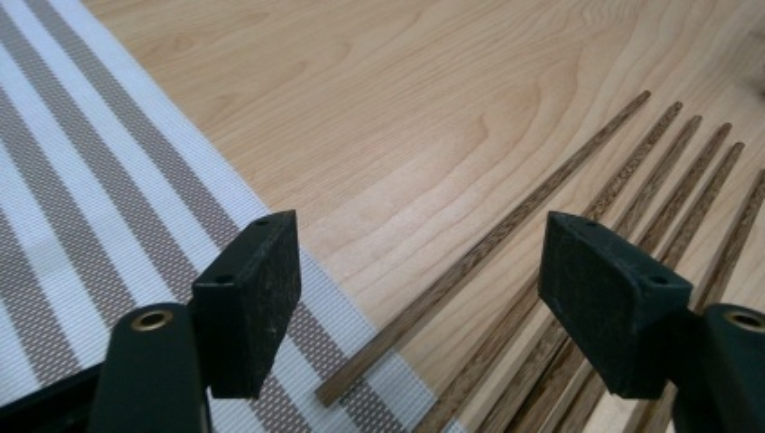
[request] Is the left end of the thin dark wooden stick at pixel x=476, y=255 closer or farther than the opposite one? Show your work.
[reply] Ends: left x=320, y=401; right x=649, y=92
Axis, right to left (right, down, forward): [-0.73, 0.54, -0.42]
Result: Closer.
